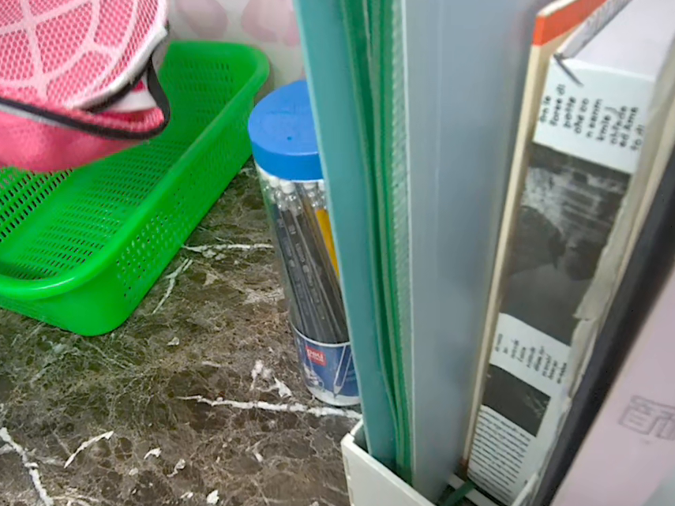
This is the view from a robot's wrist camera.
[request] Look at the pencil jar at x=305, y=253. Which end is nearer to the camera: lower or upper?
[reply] the upper end
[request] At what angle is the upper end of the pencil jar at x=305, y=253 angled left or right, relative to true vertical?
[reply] left by 2°
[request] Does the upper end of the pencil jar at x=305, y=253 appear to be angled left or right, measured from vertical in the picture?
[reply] left
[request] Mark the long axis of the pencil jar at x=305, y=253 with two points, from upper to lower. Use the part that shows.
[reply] x=272, y=88 and x=336, y=408
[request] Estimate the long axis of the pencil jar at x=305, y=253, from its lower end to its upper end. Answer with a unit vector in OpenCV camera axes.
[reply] x=-0.12, y=-0.75, z=-0.64
